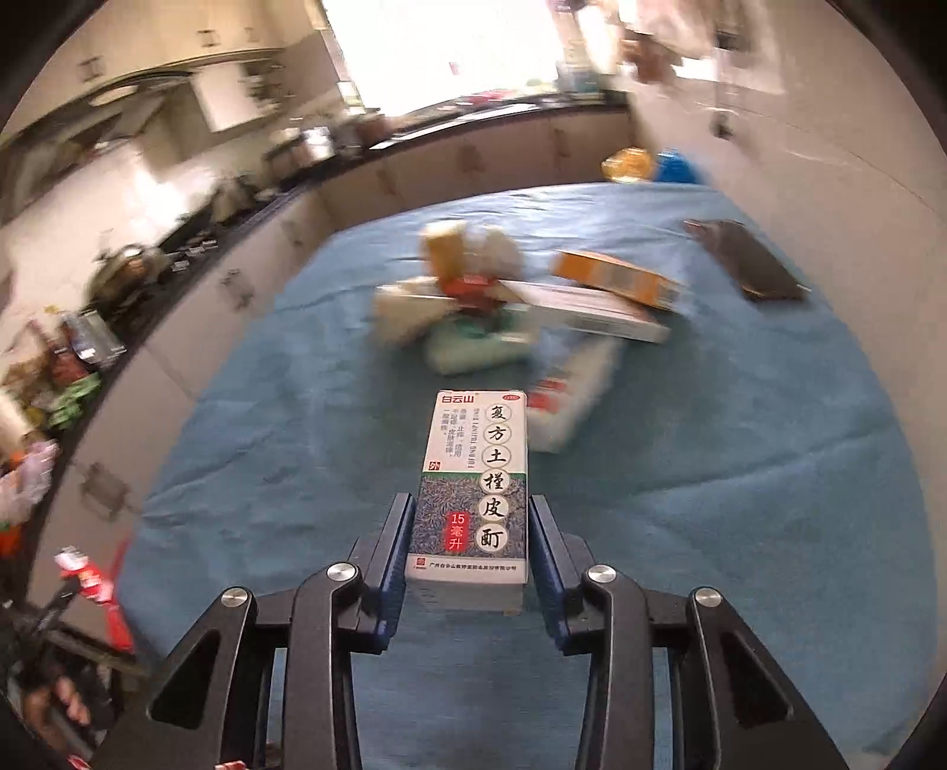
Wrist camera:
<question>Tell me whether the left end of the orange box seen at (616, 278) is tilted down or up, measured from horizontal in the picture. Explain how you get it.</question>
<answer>Ends: left (553, 258); right (678, 302)
Result: up</answer>
